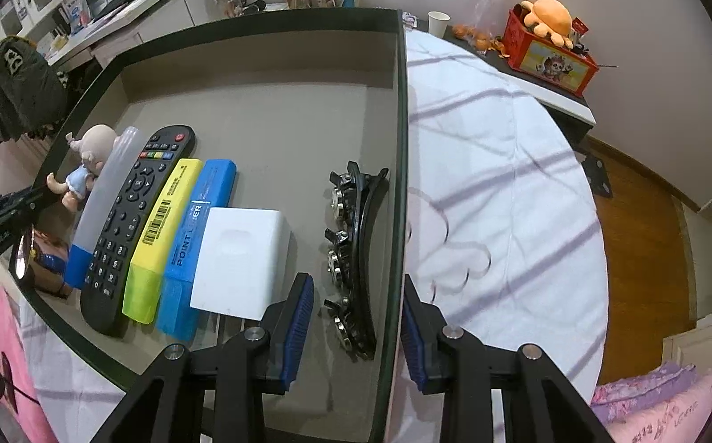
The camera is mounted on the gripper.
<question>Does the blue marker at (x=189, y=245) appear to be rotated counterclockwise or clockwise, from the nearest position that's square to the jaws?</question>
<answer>Clockwise.</answer>
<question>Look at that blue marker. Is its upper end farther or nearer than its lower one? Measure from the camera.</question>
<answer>Farther.</answer>
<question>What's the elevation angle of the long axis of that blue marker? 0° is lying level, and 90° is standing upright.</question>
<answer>2 degrees.</answer>
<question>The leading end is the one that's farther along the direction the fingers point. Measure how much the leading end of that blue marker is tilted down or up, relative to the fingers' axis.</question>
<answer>48 degrees up.</answer>
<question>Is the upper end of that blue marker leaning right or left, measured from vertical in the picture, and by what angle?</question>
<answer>17 degrees right.</answer>
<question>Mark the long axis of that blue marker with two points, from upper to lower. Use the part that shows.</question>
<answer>(x=222, y=157) and (x=167, y=336)</answer>
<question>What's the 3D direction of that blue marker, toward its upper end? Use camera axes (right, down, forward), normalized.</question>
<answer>(0.10, -0.89, 0.44)</answer>
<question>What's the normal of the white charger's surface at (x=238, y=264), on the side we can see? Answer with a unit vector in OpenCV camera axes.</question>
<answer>(0.01, -0.41, -0.91)</answer>
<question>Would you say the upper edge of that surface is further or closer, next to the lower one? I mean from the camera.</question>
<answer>Further.</answer>
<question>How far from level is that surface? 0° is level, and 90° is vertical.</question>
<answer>1 degree.</answer>
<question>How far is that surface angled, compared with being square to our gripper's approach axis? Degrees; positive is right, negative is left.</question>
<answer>-1</answer>
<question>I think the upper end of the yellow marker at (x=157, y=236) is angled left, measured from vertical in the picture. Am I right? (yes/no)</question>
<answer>No.</answer>
